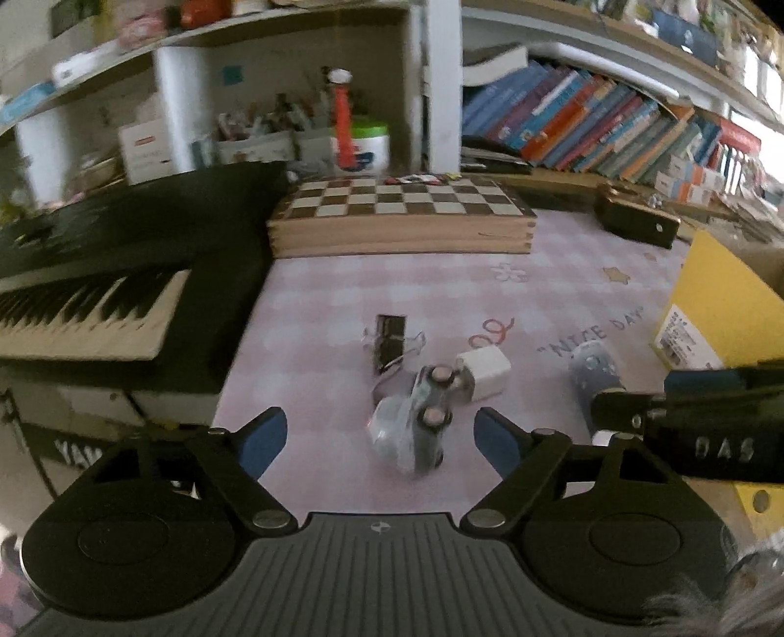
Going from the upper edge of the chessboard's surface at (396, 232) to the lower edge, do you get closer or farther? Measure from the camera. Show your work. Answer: Normal (right, down, forward): x=0.03, y=0.53, z=-0.85
Result: farther
